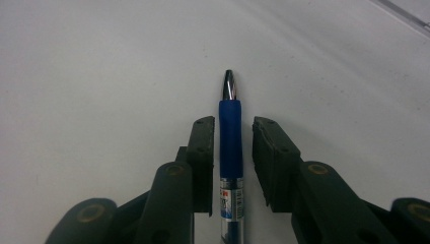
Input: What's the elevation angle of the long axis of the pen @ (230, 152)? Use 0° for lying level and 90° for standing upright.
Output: 1°.
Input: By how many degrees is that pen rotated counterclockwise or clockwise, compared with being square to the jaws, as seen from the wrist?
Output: 2° counterclockwise.
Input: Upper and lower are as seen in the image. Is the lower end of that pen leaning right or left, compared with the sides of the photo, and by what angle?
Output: 1° right.
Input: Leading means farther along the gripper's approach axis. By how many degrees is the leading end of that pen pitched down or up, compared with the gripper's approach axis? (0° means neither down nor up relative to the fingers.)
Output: 70° up.
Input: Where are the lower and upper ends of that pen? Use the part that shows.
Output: (232, 243) and (228, 70)
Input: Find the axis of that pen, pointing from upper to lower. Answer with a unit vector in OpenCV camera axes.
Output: [0.02, 1.00, -0.03]
